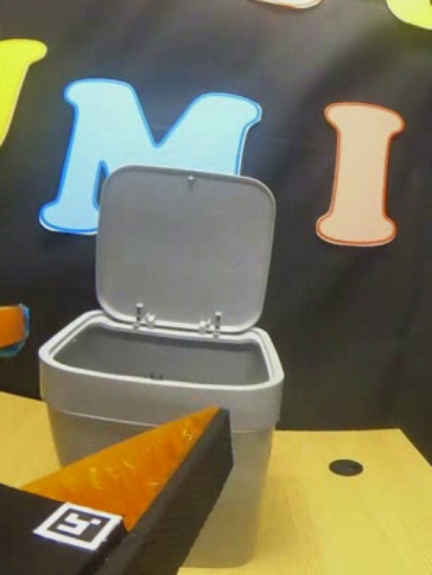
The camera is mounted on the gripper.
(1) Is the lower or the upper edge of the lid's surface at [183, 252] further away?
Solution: Lower
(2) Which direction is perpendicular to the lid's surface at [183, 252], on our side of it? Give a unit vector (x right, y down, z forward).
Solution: (0.06, 0.31, -0.95)
